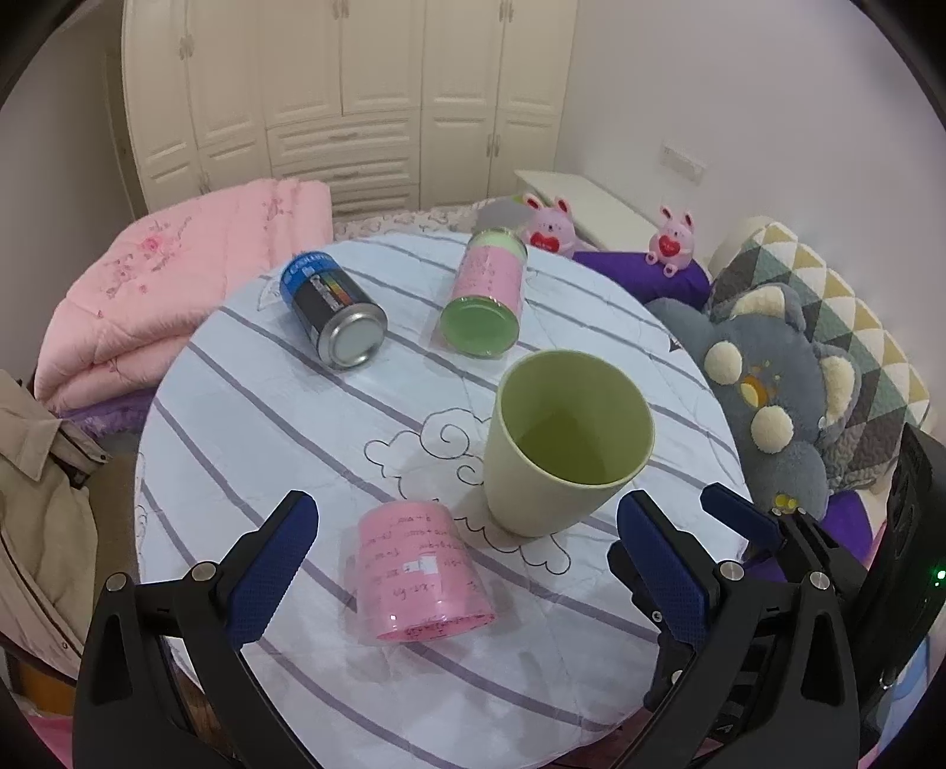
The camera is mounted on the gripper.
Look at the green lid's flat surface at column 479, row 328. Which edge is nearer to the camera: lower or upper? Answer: The upper edge.
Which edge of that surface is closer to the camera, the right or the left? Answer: The right edge.
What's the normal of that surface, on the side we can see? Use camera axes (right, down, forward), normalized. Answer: [-0.17, 0.70, -0.70]
